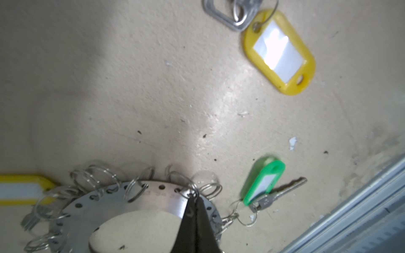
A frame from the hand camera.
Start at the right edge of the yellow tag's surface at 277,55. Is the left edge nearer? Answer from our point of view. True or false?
true

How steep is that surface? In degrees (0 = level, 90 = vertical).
3°

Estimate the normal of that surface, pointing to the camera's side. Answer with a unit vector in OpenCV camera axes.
[0.21, 0.43, -0.88]

